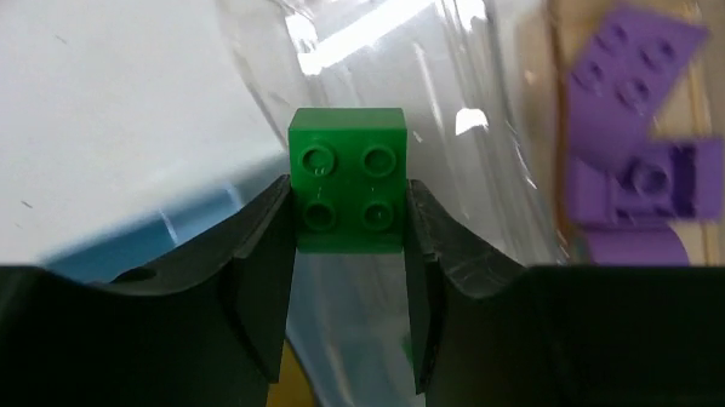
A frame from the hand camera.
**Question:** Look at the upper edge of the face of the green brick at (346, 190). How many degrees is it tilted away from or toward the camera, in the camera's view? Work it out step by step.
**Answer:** Normal (right, down, forward): (-0.01, 0.46, -0.89)
Result: 26 deg toward the camera

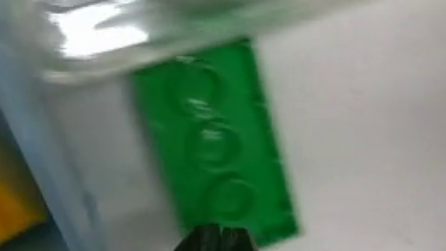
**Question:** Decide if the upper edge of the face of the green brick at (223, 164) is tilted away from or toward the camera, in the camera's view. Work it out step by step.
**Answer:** Normal (right, down, forward): (0.28, 0.21, -0.93)
Result: toward the camera

